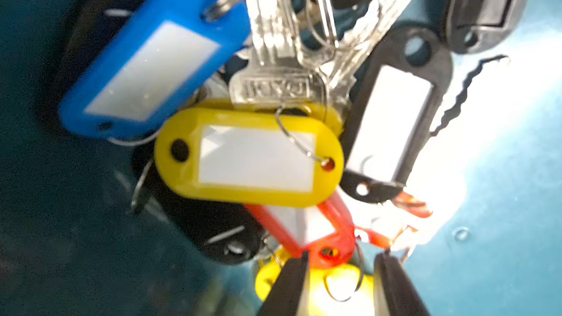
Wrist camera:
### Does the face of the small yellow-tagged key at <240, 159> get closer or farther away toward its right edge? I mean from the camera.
closer

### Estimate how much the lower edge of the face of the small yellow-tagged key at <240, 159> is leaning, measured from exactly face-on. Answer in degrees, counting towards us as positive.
-19

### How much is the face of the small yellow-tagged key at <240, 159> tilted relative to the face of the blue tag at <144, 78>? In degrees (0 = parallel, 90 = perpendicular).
50 deg

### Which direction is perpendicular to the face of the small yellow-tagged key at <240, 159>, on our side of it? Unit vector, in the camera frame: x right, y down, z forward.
x=-0.16, y=0.31, z=-0.94

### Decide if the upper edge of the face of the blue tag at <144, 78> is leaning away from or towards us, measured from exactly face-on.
towards

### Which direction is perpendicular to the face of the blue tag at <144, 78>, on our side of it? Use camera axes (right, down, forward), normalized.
x=0.29, y=0.84, z=-0.45

